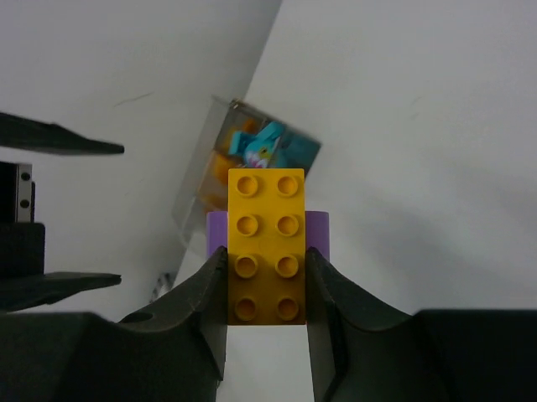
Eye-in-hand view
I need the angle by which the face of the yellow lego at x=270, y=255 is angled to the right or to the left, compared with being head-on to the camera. 0 deg
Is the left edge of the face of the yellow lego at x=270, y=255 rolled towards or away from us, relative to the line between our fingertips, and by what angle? 0 deg
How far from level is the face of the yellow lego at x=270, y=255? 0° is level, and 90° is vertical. 52 deg
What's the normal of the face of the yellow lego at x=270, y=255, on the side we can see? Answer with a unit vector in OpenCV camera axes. [-0.01, -0.19, -0.98]
